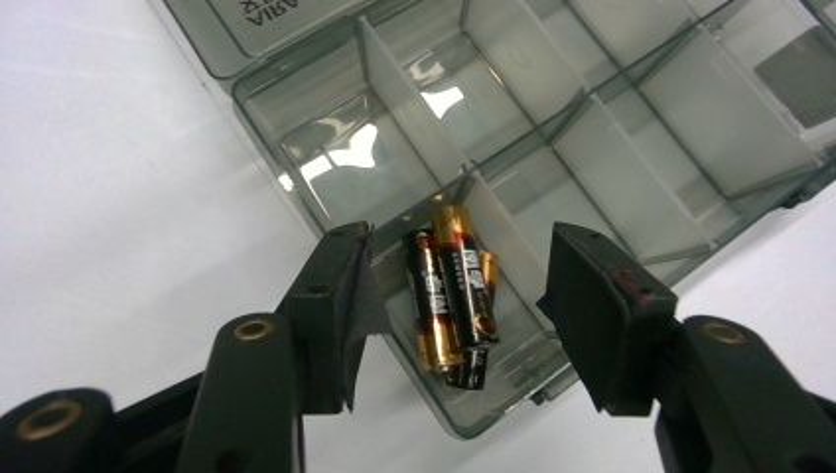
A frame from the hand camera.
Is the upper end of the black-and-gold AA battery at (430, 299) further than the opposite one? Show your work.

Ends: upper (415, 231); lower (445, 371)
Axis, lower to upper (right, down, forward): [-0.20, -0.93, 0.31]
Result: Yes.

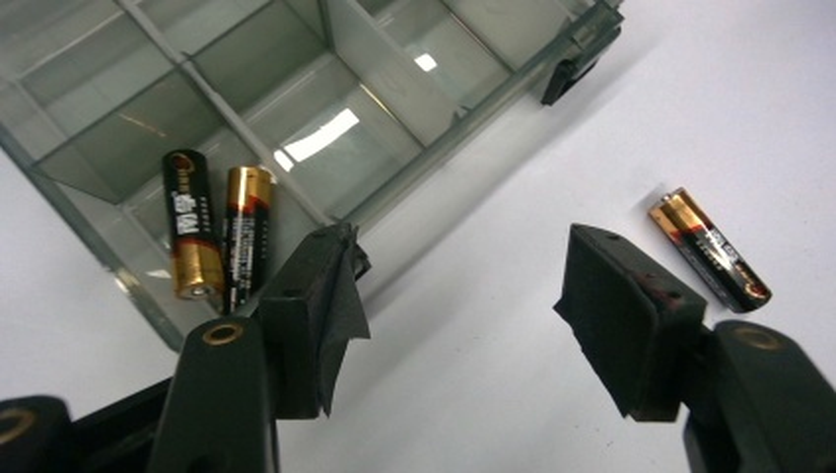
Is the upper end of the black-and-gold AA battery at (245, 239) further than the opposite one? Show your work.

Ends: upper (251, 167); lower (241, 312)
Axis, lower to upper (right, down, forward): [-0.02, -0.98, 0.21]
Result: Yes.

